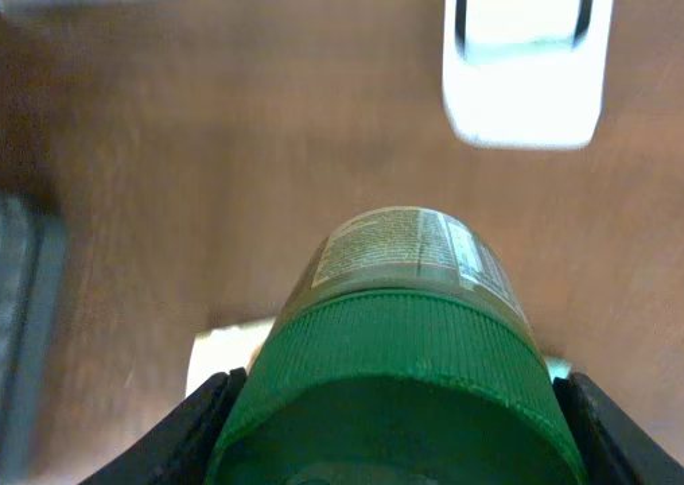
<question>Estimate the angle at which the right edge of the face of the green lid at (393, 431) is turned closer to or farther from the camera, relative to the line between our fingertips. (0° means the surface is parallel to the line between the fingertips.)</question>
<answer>closer to the camera by 1 degree</answer>
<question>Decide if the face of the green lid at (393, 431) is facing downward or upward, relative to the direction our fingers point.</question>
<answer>upward</answer>
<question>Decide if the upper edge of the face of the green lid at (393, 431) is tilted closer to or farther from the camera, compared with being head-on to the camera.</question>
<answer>closer to the camera</answer>
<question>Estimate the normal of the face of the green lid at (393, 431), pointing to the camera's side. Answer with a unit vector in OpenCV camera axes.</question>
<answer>x=-0.13, y=0.22, z=-0.97</answer>
